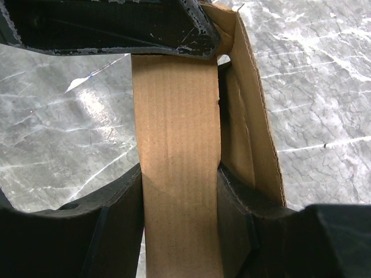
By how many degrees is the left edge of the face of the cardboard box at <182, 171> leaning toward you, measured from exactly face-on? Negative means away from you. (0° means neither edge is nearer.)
3
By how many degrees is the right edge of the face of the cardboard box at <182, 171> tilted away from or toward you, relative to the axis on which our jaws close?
Away by 6 deg.
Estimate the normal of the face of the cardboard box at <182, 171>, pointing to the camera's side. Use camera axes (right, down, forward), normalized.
x=0.07, y=0.01, z=-1.00
